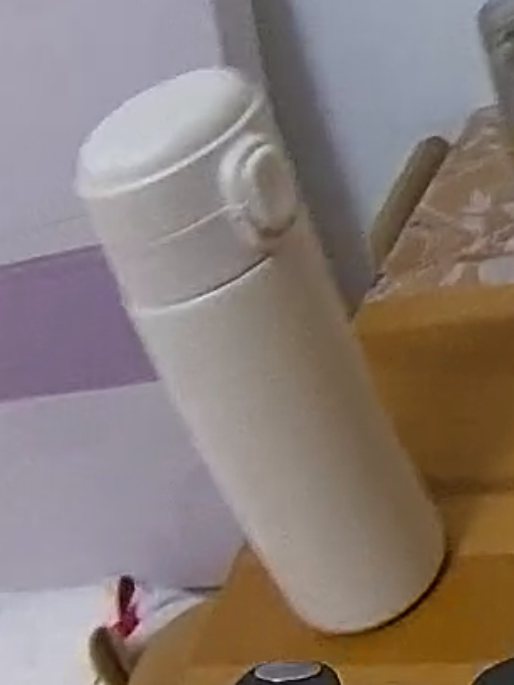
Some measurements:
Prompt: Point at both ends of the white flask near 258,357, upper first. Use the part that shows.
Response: 158,84 and 387,620

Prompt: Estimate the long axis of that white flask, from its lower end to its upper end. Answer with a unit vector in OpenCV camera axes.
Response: [-0.37, -0.80, -0.48]

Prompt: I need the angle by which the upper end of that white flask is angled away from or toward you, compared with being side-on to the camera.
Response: toward by 31°

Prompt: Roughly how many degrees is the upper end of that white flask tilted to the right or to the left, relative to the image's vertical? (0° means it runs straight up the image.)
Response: left by 23°

